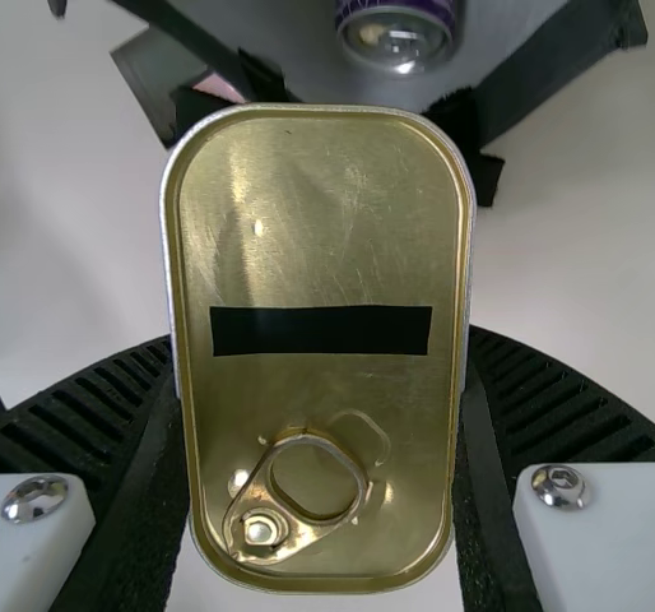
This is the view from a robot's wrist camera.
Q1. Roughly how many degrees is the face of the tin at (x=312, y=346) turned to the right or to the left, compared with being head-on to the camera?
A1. 4 deg left.

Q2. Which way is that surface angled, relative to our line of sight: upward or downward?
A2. Down.

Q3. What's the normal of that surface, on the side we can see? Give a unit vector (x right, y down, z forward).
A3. [-0.05, 0.17, -0.98]

